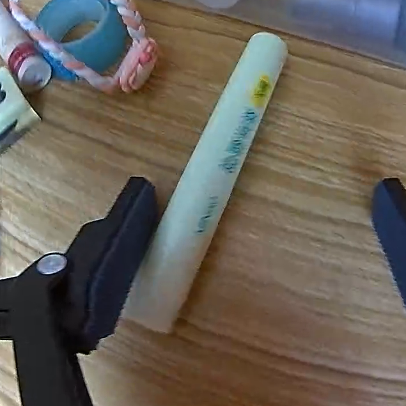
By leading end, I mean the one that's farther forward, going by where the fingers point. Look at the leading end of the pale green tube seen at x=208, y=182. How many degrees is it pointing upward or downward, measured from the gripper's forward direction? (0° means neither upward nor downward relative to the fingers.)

upward by 43 degrees

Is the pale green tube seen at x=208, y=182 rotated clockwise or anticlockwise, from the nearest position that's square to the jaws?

clockwise

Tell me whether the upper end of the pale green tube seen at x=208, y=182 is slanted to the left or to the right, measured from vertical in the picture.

to the right

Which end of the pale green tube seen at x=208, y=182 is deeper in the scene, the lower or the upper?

the upper end

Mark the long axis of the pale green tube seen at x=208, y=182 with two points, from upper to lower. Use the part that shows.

x=273, y=34 and x=145, y=329

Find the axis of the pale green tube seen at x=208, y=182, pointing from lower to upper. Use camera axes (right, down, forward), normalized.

[0.39, -0.90, 0.20]

